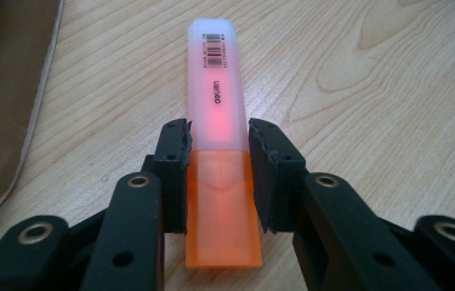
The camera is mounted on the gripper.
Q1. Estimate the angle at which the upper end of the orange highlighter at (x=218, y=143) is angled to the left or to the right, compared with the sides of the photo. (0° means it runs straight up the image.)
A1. 2° to the left

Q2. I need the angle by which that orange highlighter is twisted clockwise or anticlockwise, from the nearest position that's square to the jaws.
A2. 0°

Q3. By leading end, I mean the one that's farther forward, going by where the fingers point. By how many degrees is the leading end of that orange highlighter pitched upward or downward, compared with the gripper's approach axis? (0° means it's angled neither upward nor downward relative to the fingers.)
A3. 46° upward

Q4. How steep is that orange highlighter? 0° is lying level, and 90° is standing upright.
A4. 1°

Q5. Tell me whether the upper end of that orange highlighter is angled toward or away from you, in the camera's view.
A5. away from me

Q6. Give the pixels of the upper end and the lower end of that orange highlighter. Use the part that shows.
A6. (x=214, y=18) and (x=222, y=267)

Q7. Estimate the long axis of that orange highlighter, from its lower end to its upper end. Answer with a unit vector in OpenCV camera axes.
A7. [-0.04, -0.89, 0.45]

